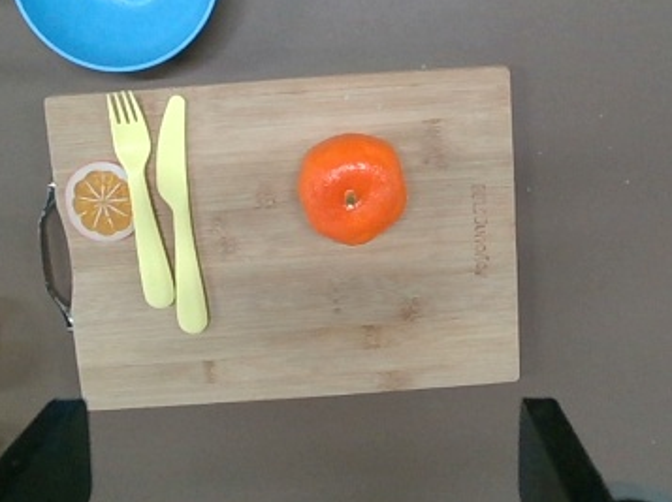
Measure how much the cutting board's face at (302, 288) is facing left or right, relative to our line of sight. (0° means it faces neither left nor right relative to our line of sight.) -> 3 degrees left
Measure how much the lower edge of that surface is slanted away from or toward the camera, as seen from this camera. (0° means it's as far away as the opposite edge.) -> 19 degrees away from the camera
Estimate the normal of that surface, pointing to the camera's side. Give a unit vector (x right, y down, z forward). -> x=0.00, y=0.28, z=-0.96
